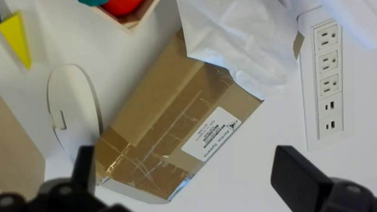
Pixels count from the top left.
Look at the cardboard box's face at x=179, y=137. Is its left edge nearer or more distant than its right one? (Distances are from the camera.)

Nearer

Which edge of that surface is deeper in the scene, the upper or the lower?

Lower

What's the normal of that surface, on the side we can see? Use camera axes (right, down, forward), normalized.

(0.40, 0.46, -0.79)

